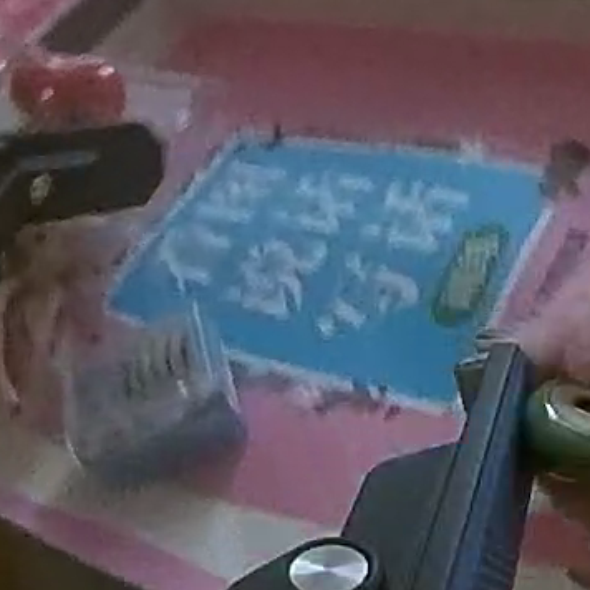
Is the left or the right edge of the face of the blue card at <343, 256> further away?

Left

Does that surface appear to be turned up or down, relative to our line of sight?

Up

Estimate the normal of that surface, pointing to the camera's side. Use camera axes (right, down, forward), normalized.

(-0.35, -0.63, -0.69)

